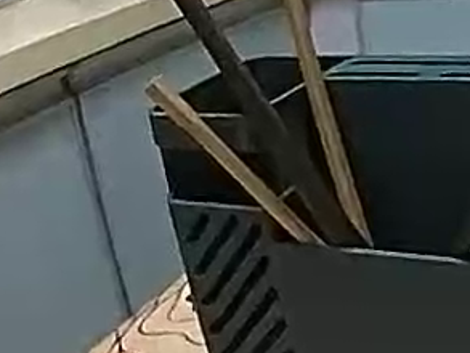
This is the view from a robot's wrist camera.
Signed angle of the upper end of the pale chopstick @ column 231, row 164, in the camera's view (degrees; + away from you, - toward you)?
-6
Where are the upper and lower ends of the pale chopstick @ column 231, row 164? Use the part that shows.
column 150, row 81 and column 315, row 246
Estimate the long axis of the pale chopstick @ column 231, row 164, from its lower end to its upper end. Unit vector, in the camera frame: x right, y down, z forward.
x=-0.72, y=-0.69, z=-0.11
